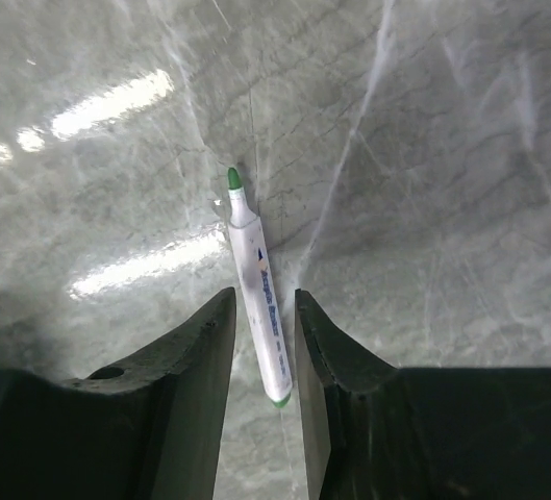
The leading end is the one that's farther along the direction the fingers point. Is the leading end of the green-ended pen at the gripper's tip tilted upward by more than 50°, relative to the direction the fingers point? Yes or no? yes
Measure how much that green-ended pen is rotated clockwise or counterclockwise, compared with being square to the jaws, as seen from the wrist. 11° counterclockwise
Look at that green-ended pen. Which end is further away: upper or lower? the lower end
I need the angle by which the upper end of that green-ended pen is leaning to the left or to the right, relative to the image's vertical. 12° to the left
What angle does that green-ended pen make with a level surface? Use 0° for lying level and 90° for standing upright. 4°
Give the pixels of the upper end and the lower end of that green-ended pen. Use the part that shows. (231, 166) and (283, 406)
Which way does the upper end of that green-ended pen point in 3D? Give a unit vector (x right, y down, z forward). [-0.17, -0.91, -0.38]
